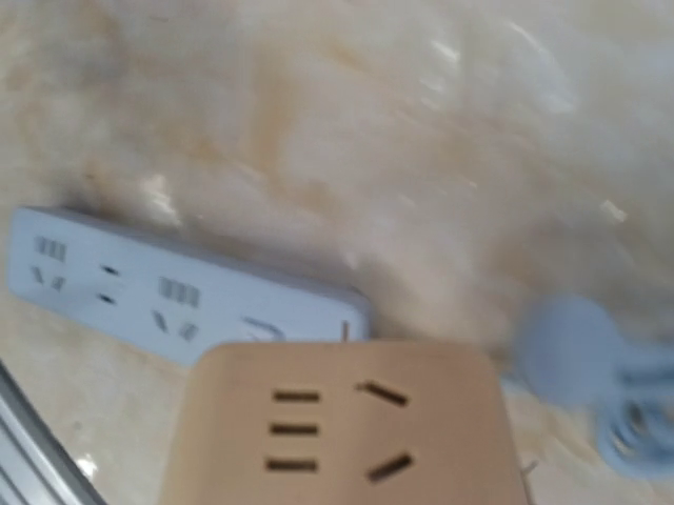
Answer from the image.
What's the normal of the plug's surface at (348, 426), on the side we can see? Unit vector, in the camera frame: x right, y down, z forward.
x=-0.01, y=-0.79, z=-0.61
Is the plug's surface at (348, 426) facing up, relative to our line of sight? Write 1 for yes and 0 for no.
1
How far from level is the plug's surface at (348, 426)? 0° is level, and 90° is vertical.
60°
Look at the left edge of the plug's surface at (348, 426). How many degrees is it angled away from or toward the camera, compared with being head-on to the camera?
Toward by 1°
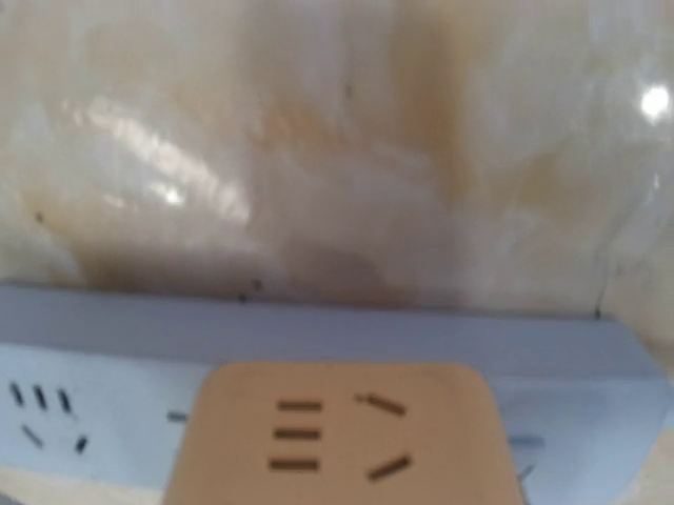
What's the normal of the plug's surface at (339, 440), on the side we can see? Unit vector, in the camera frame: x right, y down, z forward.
x=0.04, y=-0.88, z=-0.47
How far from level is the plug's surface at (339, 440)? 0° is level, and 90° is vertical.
90°
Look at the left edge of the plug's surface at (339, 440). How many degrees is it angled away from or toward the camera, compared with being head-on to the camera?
Toward by 4°
